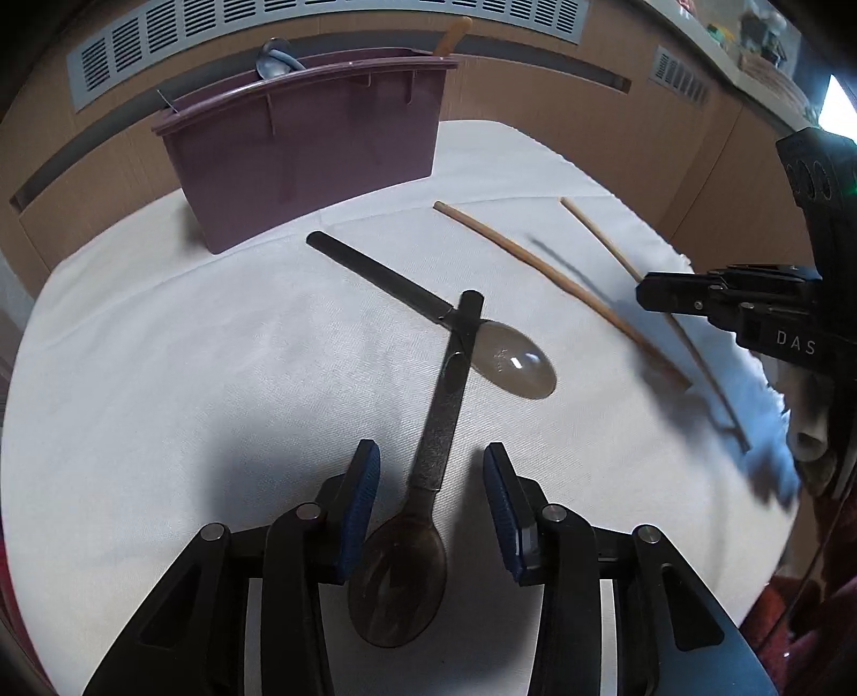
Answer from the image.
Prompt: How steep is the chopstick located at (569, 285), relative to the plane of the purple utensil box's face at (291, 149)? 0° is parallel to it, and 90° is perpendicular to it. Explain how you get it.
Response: Ends: right (690, 385); left (434, 203)
Axis, left to right (right, down, forward): x=0.75, y=0.59, z=-0.30
Other normal: x=0.55, y=0.76, z=-0.35
Result: 75 degrees

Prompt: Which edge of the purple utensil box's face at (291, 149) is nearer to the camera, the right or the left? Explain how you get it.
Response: Normal (right, down, forward): x=0.55, y=0.76, z=-0.35
Result: The left edge

